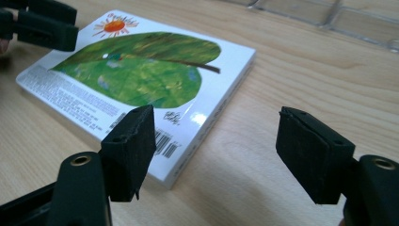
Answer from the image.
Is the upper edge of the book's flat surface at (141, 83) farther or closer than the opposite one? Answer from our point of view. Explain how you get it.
Normal (right, down, forward): x=-0.11, y=-0.57, z=-0.81
Result: farther
